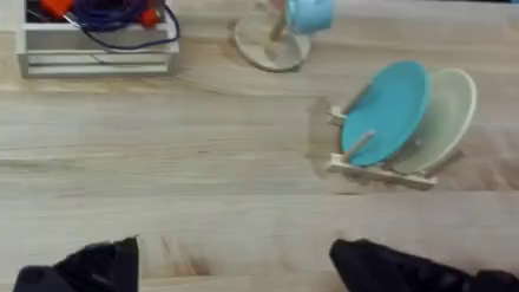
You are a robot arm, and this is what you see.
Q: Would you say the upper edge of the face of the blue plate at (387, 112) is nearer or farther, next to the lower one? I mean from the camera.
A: farther
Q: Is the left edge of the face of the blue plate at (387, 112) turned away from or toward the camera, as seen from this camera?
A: away from the camera
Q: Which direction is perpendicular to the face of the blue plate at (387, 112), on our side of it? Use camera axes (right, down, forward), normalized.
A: x=-0.84, y=-0.35, z=-0.42
